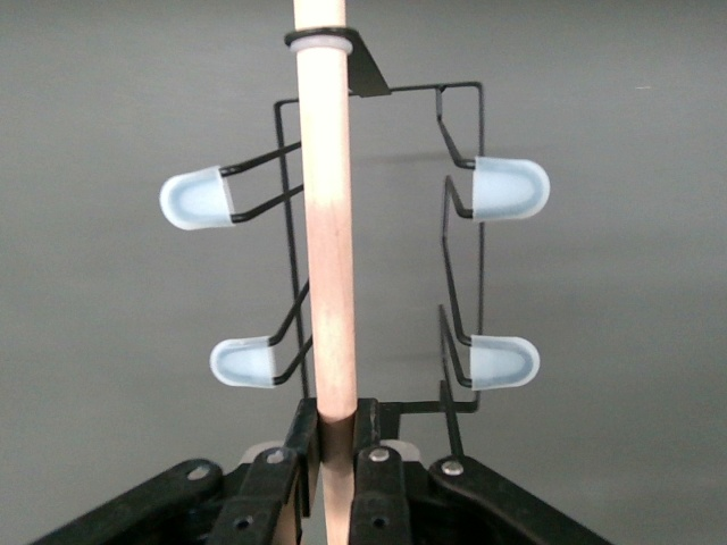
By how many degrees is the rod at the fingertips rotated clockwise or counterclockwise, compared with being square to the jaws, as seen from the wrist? 0 deg
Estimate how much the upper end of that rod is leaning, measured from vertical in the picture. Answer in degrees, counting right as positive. -2
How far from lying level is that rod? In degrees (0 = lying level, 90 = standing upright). 2 deg
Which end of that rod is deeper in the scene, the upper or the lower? lower
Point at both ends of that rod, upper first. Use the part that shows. column 323, row 45 and column 340, row 544
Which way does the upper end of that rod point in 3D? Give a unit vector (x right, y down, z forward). [-0.02, -0.98, -0.21]
